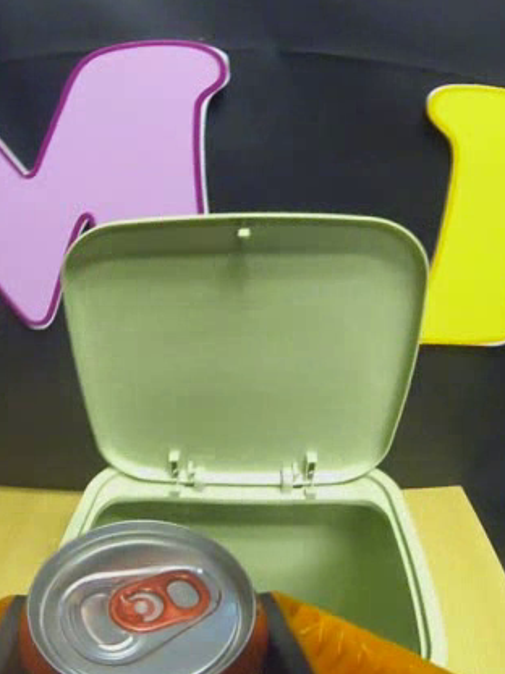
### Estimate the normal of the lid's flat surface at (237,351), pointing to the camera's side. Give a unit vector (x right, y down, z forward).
x=0.01, y=0.48, z=-0.88

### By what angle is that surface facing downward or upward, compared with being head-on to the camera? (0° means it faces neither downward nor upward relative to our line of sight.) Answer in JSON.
{"direction": "down", "degrees": 31}

